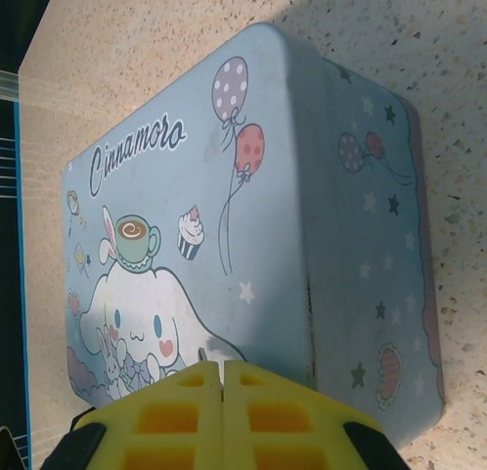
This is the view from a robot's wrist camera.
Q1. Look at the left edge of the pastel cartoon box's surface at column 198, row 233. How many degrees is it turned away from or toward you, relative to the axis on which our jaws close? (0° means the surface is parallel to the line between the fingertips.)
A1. 50° away.

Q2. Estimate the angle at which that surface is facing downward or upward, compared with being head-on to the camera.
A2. 0°.

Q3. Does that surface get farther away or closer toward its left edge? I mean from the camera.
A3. Farther away.

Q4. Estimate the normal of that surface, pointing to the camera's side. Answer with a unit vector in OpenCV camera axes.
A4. [-0.73, 0.00, -0.68]

